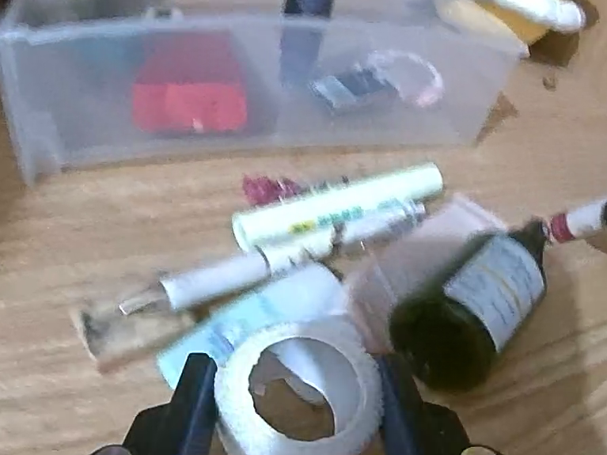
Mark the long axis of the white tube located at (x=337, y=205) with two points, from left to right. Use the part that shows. (x=234, y=237) and (x=441, y=175)
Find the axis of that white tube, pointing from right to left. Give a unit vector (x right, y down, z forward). [-0.86, 0.27, -0.42]
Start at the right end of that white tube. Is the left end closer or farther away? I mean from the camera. Closer.
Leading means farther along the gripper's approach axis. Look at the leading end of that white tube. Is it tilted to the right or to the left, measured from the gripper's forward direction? Right.
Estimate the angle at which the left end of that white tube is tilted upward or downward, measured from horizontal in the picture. Down by 17°.
